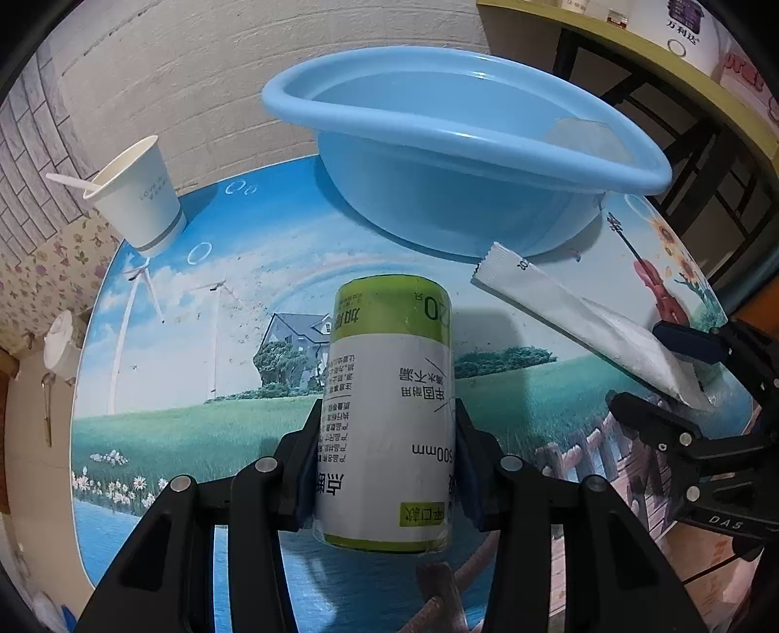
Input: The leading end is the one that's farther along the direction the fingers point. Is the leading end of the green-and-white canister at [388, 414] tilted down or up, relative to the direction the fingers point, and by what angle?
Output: up by 46°
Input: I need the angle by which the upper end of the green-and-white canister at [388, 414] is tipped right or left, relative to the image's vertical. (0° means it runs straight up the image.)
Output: right by 2°
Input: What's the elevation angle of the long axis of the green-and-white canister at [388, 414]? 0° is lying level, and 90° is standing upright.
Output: 0°
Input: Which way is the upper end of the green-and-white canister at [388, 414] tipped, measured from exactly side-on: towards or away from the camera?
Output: away from the camera
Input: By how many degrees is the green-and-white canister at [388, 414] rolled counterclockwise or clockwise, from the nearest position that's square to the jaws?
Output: clockwise by 3°
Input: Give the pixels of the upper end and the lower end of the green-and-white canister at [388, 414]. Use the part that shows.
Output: [393, 274] and [382, 551]
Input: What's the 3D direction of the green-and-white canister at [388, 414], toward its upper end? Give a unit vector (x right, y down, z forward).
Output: x=0.04, y=-0.85, z=0.52
